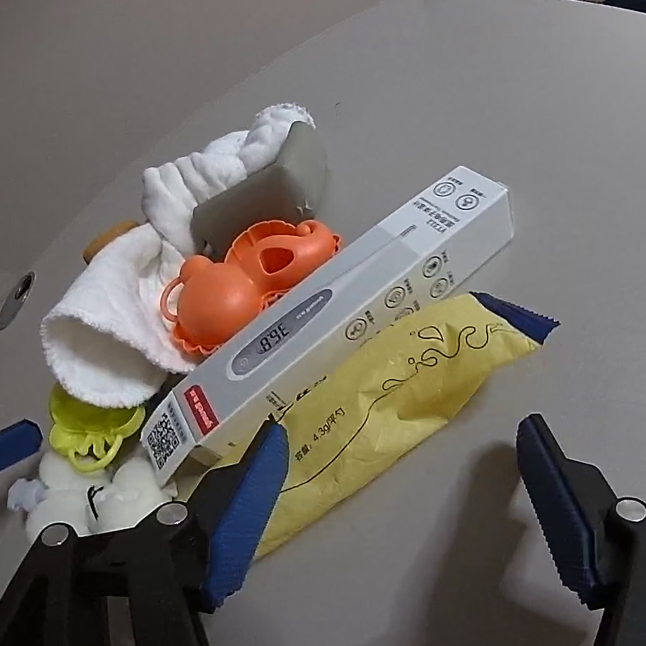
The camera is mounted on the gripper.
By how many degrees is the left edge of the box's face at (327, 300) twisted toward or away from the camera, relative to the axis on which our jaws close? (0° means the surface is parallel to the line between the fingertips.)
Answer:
14° away
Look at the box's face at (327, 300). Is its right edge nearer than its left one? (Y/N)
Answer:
Y
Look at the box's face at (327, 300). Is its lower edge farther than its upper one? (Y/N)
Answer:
N
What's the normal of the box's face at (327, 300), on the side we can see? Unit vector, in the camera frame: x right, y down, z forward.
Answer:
x=-0.38, y=-0.53, z=-0.75
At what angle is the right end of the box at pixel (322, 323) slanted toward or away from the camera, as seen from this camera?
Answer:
6° away
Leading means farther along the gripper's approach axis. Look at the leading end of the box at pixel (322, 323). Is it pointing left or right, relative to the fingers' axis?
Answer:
right
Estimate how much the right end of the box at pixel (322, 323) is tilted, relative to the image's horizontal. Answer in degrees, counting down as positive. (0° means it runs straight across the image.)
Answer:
-38
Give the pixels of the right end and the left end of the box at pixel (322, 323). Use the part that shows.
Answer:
(504, 185) and (147, 466)
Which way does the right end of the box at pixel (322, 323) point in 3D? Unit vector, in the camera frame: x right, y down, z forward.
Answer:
x=0.79, y=-0.61, z=0.07
